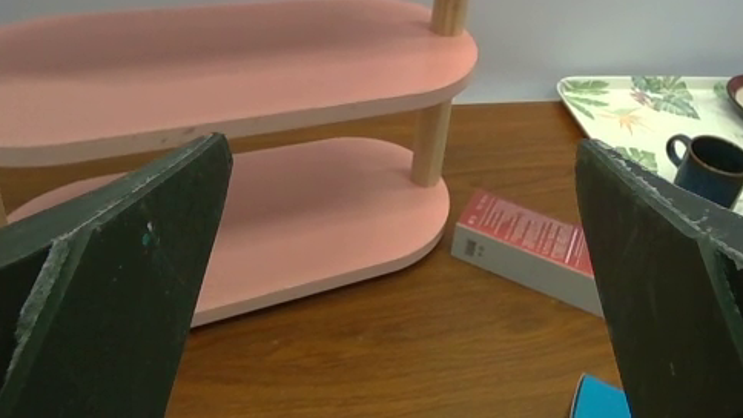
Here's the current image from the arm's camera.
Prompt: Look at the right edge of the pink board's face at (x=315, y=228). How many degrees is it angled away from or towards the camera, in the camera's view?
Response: 2 deg away from the camera

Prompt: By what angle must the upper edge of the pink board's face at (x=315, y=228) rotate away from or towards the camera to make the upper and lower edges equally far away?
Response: Turn it 45 deg towards the camera

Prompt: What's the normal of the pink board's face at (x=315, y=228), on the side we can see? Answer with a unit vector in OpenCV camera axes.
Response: x=0.08, y=-0.73, z=-0.68

